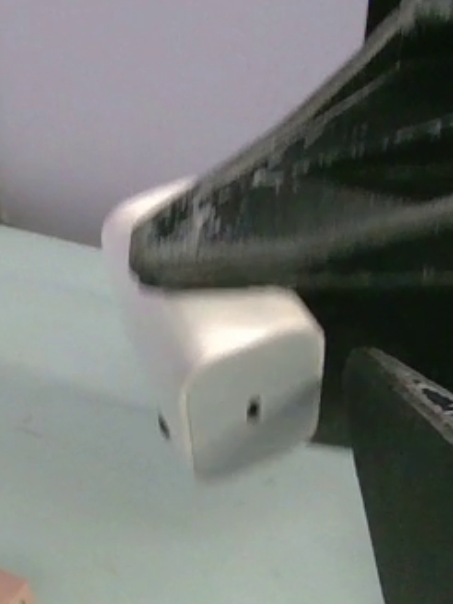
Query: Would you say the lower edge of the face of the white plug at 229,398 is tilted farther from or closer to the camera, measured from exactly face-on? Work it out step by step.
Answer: Normal (right, down, forward): x=0.38, y=0.66, z=-0.65
Result: farther
